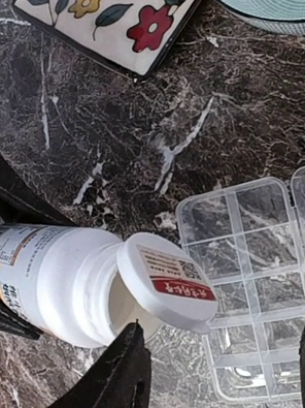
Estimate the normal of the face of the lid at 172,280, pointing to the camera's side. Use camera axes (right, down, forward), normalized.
[0.60, -0.65, -0.46]
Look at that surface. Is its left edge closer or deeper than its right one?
Closer
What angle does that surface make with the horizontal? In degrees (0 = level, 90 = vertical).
83°
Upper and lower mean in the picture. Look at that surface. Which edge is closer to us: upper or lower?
Lower
